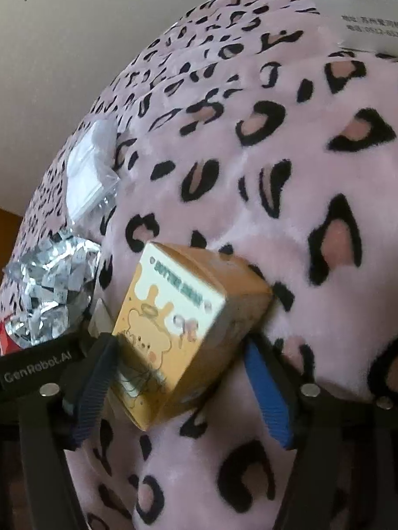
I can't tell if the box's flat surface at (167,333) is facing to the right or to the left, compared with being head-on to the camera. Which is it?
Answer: left
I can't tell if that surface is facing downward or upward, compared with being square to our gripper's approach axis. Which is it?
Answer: up
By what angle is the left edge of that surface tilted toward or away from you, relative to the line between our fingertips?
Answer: away by 41°
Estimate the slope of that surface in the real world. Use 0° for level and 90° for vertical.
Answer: 12°
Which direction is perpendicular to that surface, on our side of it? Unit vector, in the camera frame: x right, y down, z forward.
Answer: [-0.59, -0.08, -0.80]
